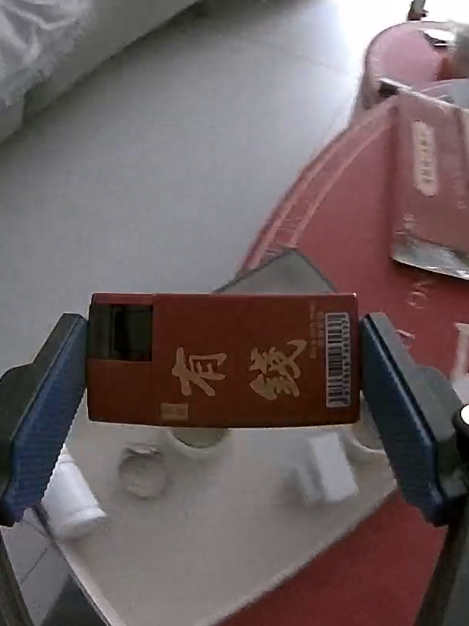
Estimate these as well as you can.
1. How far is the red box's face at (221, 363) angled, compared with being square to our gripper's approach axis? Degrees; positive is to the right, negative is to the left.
-4
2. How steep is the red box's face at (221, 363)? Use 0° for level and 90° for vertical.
22 degrees
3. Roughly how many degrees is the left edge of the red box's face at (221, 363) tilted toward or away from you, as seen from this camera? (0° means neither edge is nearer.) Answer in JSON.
{"direction": "away", "degrees": 2}
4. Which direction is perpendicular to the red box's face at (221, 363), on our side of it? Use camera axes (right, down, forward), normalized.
[-0.02, -0.12, -0.99]
